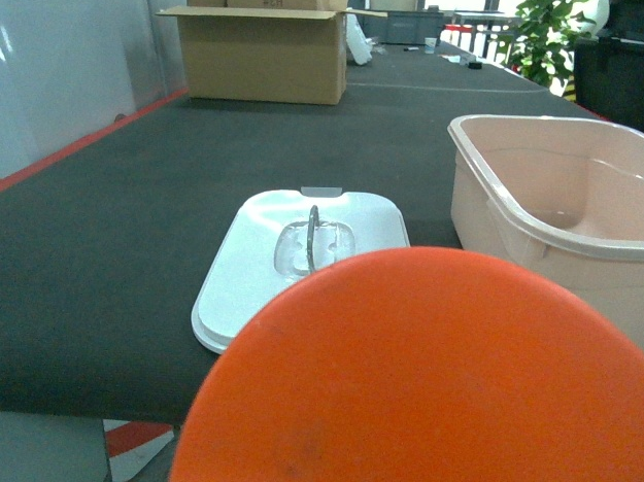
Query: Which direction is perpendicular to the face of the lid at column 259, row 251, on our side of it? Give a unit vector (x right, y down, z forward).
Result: (-0.01, -0.85, -0.53)
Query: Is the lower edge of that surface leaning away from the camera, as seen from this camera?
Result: no
